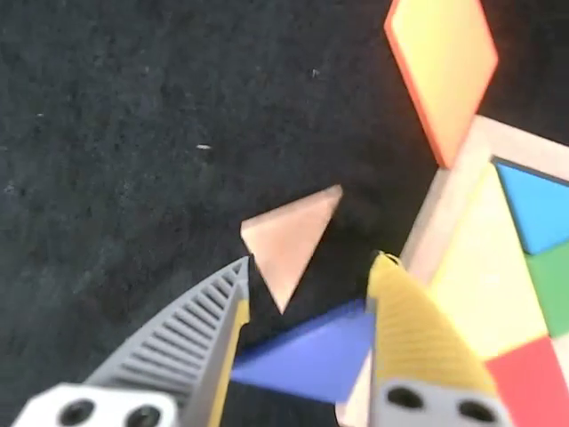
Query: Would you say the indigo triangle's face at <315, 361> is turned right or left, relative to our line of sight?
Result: right
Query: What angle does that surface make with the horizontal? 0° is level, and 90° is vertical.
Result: 1°
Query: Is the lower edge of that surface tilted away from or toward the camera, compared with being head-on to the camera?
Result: away
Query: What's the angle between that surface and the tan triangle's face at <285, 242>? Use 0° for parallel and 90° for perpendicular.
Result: 1°
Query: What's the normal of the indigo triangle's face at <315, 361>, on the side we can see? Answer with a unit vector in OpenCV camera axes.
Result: [0.08, 0.28, -0.96]
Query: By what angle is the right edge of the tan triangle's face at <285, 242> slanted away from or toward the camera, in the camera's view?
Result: away by 5°
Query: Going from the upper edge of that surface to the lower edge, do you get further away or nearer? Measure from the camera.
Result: further away
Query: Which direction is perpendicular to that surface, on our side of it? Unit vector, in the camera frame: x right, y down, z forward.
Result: [0.08, 0.27, -0.96]
